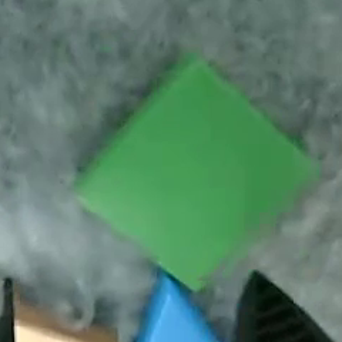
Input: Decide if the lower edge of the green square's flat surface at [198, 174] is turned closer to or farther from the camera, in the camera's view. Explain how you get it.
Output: Normal (right, down, forward): (0.18, 0.28, -0.94)
Result: farther
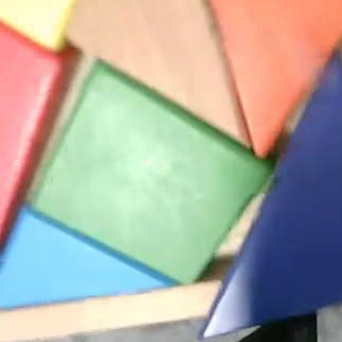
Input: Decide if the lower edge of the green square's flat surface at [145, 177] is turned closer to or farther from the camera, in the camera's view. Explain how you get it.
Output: Normal (right, down, forward): (-0.26, 0.44, -0.86)
Result: farther
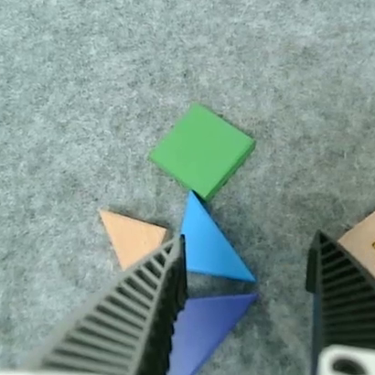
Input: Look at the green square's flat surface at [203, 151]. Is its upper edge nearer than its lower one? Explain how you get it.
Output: Normal (right, down, forward): (-0.22, -0.31, -0.93)
Result: no
